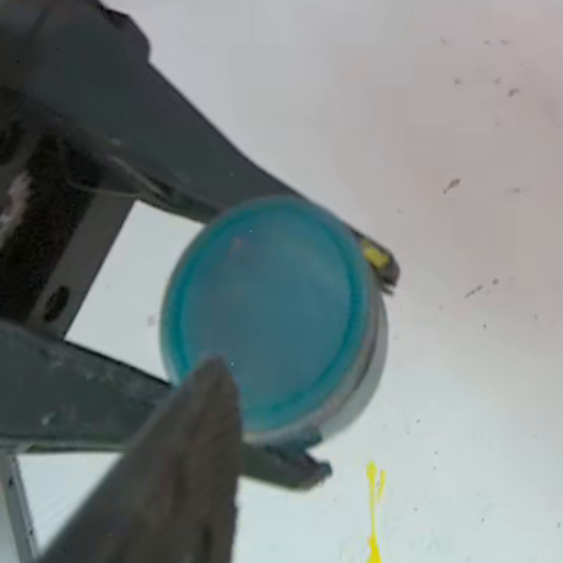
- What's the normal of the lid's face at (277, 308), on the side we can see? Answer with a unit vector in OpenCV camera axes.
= x=-0.22, y=-0.22, z=-0.95
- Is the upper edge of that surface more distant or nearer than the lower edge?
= more distant
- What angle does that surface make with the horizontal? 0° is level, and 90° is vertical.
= 13 deg
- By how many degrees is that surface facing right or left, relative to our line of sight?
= left by 13 deg
